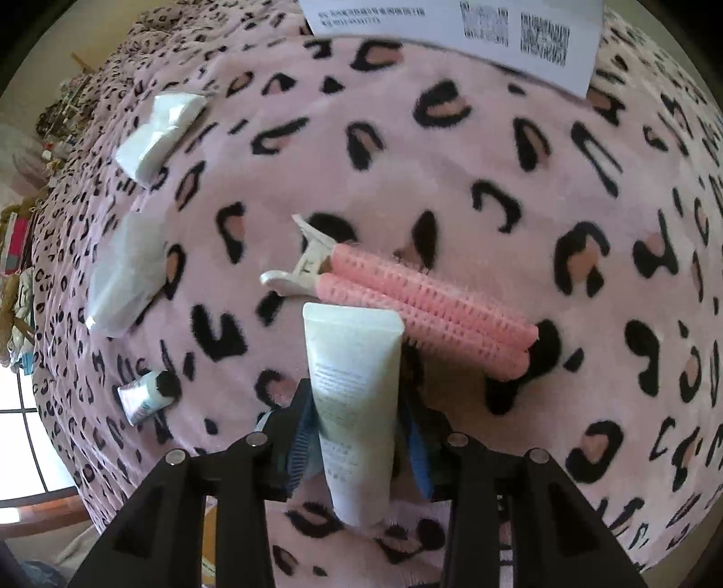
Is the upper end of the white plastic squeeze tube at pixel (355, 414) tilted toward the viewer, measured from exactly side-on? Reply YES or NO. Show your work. Ends: upper (350, 301); lower (361, 526)
Axis, lower to upper (right, down, forward): x=-0.03, y=-0.97, z=-0.23
Result: YES
